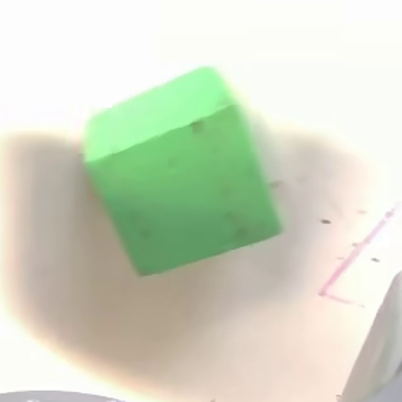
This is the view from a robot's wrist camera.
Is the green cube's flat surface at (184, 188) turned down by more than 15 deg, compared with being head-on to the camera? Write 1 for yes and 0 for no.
1
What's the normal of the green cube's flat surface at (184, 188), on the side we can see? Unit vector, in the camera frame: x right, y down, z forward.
[0.10, 0.43, -0.90]
